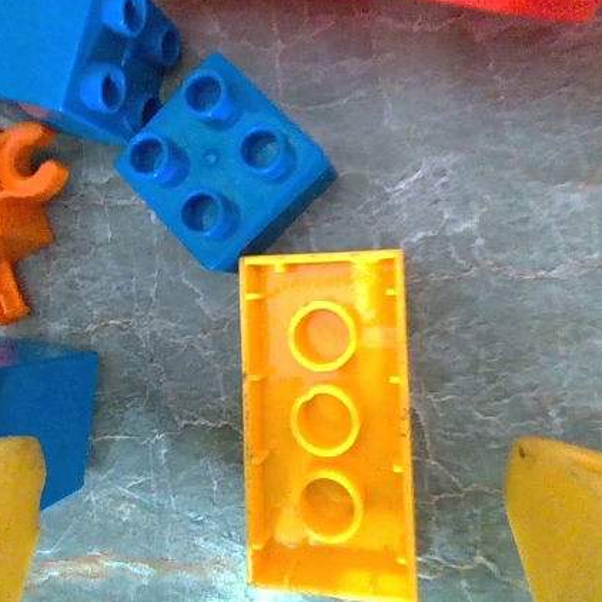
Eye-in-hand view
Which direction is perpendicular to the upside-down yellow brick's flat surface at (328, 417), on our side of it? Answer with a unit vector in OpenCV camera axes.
[-0.26, 0.04, -0.97]
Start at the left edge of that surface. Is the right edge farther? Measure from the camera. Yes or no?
no
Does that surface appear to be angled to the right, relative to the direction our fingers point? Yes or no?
no
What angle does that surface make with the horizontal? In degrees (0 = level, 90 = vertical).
3 degrees
